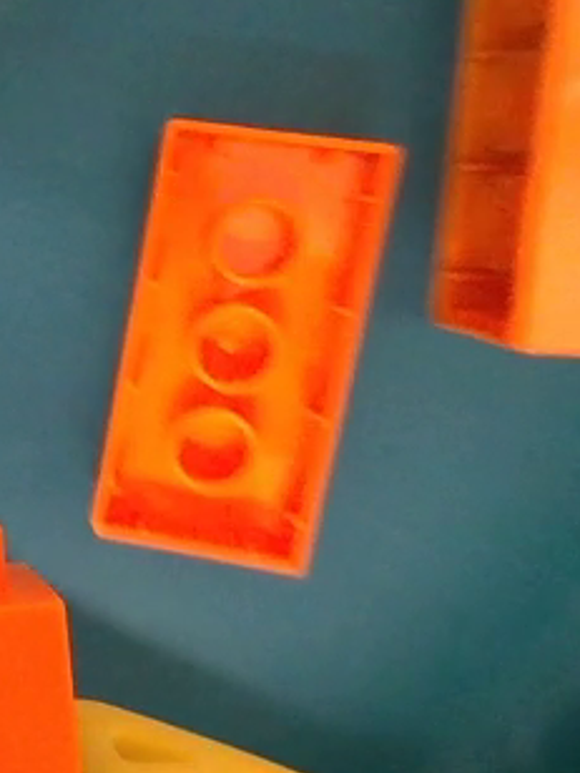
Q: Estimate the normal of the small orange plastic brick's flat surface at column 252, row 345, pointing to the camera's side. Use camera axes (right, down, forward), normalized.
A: x=0.14, y=0.17, z=-0.98
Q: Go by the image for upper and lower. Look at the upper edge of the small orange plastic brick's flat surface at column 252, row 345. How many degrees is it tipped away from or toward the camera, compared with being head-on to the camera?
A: 7° toward the camera.
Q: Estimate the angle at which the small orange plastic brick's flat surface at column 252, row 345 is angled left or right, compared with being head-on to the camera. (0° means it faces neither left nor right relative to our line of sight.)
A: 6° right.
